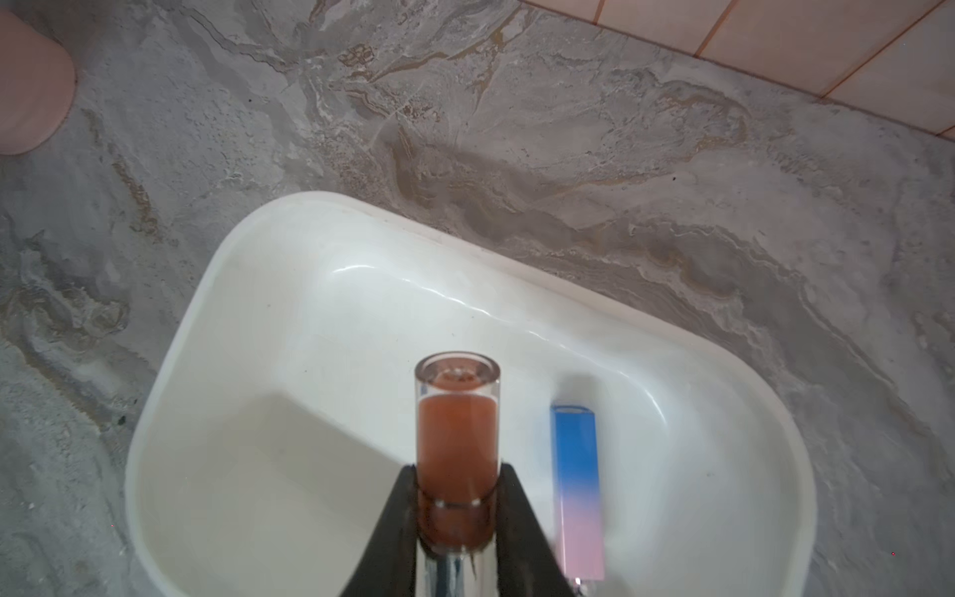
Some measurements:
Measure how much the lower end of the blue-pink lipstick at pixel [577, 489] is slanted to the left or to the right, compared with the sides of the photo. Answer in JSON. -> {"direction": "right", "degrees": 3}
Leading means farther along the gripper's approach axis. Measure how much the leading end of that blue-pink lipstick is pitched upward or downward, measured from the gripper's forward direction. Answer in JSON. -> {"direction": "up", "degrees": 57}
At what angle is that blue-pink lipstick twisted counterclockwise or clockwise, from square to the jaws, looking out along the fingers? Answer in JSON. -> {"direction": "CCW", "degrees": 2}
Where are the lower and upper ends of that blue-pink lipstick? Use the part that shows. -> [582, 593] and [572, 405]
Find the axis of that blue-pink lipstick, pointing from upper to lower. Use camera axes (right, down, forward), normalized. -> [0.03, 1.00, -0.09]
